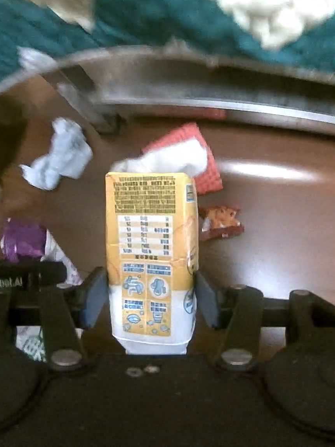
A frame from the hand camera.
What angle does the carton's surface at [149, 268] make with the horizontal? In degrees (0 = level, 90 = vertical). 10°
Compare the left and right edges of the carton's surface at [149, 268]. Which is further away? The left edge
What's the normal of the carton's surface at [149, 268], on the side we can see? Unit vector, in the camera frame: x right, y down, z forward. (-0.17, 0.06, -0.98)
